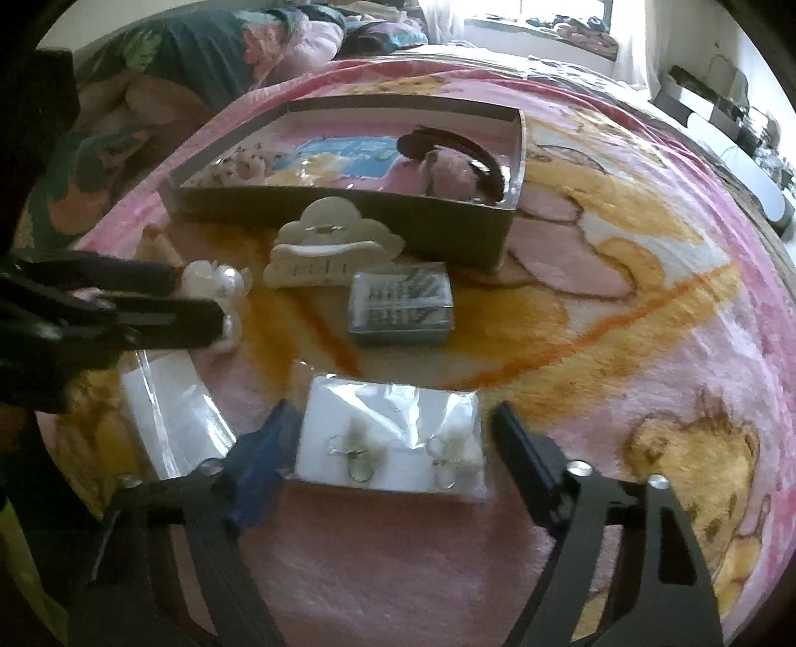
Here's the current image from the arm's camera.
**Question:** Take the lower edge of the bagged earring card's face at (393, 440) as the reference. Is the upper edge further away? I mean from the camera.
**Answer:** yes

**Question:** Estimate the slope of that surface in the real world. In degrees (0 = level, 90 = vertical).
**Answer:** 4°

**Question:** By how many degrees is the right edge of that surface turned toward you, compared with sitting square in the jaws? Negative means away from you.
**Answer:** -1

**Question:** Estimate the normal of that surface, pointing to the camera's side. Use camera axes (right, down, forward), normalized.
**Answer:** (0.03, -0.61, -0.80)

